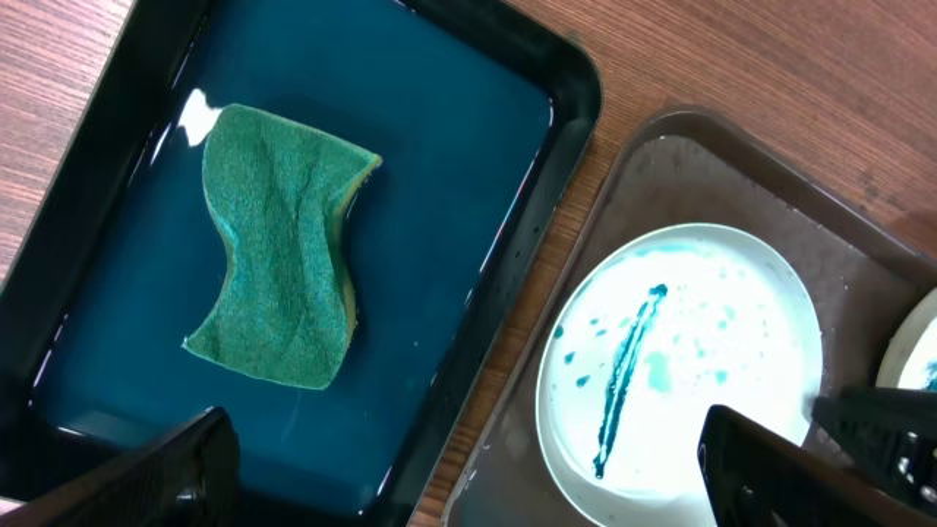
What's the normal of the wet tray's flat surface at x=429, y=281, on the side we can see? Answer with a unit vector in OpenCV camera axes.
[0.22, 0.10, -0.97]
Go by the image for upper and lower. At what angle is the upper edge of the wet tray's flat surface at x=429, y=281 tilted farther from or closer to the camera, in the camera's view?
closer to the camera by 8°
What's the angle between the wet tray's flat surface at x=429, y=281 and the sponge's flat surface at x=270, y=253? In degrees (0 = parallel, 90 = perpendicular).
2°
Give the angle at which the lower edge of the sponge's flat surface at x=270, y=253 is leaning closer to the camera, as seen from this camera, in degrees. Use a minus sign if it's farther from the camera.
-7
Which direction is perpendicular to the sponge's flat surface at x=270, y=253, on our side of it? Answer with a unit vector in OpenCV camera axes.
[0.21, 0.14, -0.97]
